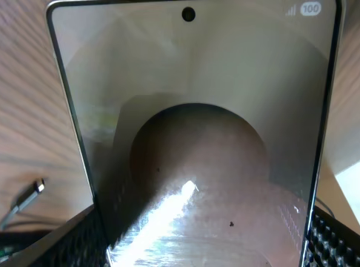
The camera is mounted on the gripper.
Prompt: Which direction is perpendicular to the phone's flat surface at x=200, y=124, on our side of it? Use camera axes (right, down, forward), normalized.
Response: x=-0.14, y=0.37, z=-0.92

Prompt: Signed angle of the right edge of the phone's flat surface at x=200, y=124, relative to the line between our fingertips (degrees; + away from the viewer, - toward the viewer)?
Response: -1

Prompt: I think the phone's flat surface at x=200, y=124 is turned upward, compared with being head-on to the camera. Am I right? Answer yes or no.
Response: no

